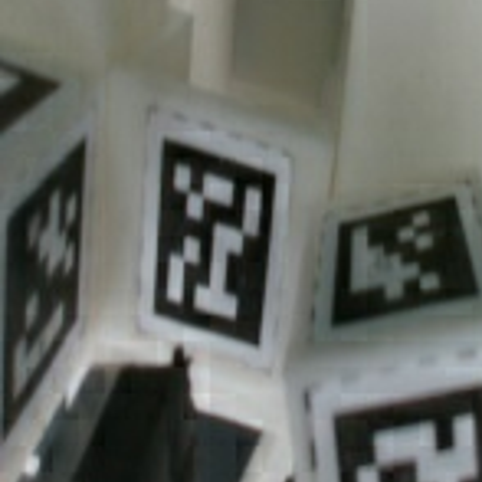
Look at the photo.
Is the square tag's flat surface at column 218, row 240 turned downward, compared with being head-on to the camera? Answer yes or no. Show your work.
Normal (right, down, forward): [-0.21, 0.38, -0.90]
Result: yes

